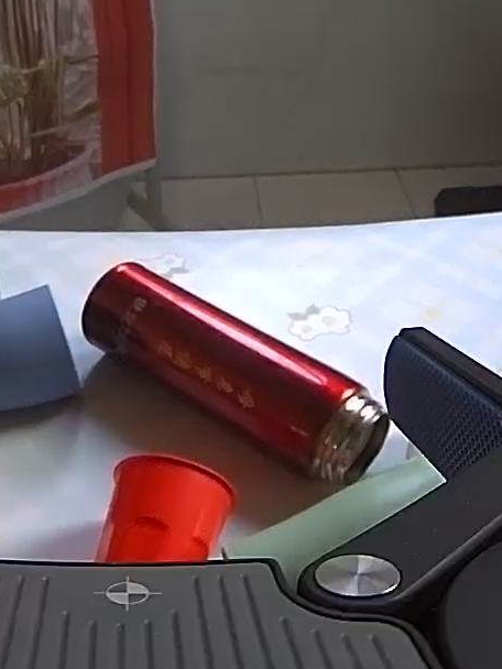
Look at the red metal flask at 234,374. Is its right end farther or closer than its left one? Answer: Closer.
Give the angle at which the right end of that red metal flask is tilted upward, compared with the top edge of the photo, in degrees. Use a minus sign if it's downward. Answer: -31
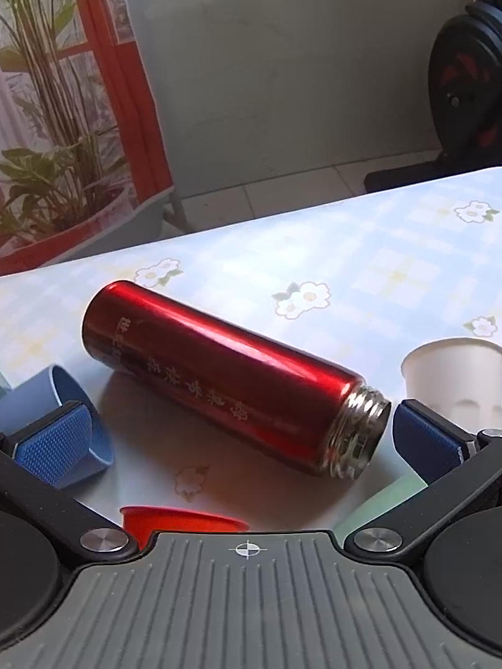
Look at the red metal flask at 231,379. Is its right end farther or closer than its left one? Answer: Closer.
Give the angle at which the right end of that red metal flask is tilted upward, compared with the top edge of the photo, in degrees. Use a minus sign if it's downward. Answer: -27
